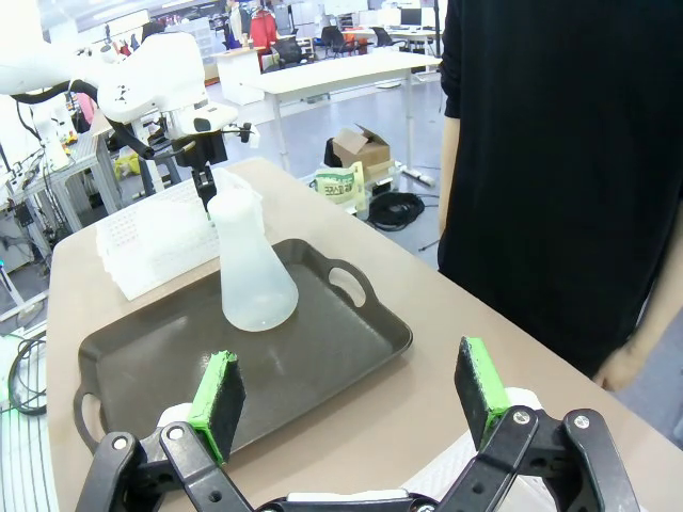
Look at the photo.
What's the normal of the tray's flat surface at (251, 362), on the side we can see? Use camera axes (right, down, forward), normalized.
[-0.10, -0.79, -0.60]

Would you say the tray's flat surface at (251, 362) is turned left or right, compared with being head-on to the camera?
left

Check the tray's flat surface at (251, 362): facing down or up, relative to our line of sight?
up

